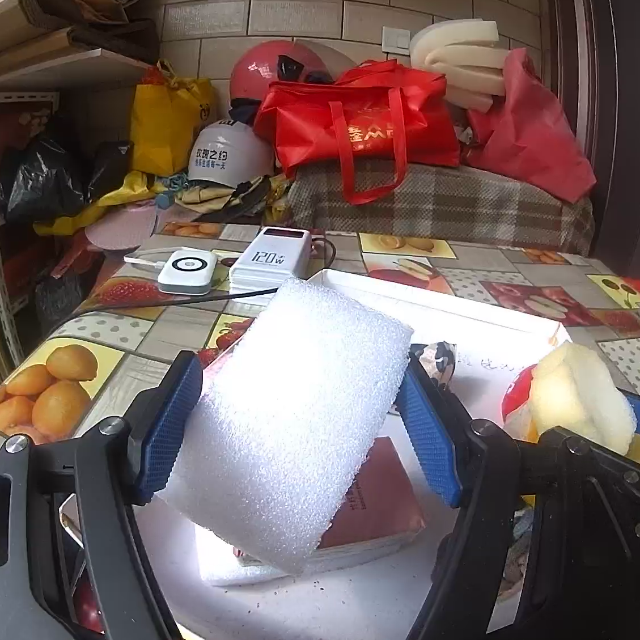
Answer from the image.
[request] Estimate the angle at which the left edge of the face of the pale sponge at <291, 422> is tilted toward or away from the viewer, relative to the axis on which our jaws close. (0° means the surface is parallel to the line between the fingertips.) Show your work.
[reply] Normal (right, down, forward): [0.06, -0.44, -0.90]
Line between the fingertips: [1.00, 0.00, 0.08]
Result: 1 degree away
